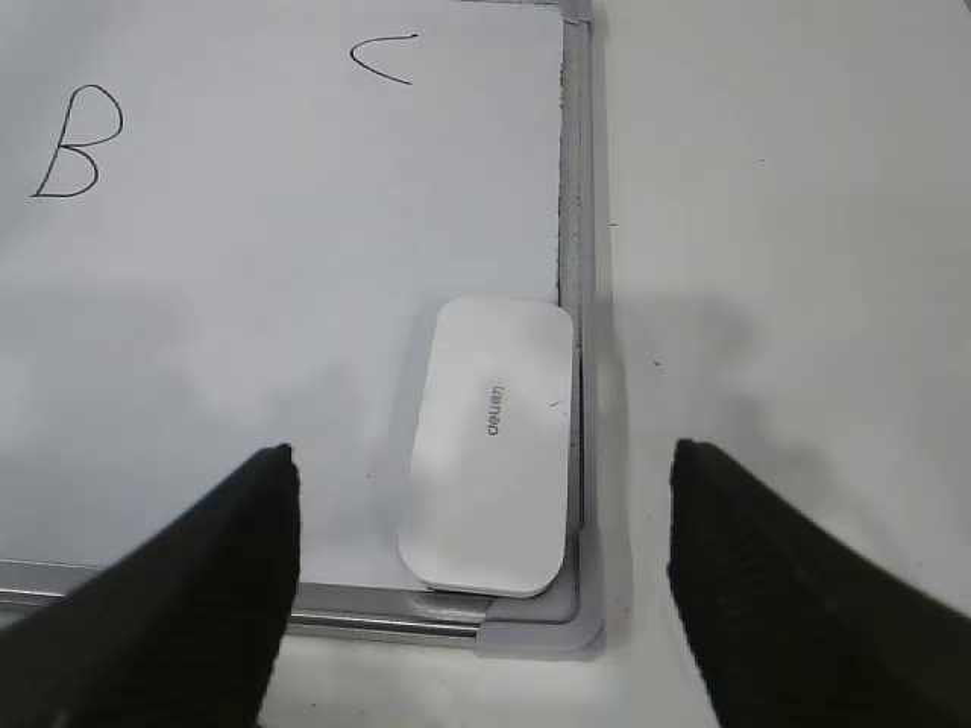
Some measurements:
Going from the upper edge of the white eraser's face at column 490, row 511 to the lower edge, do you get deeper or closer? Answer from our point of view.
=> closer
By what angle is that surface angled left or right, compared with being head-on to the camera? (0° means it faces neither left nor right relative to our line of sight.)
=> left by 1 degree
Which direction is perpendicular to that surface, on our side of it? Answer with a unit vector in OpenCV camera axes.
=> x=-0.03, y=-0.44, z=-0.90
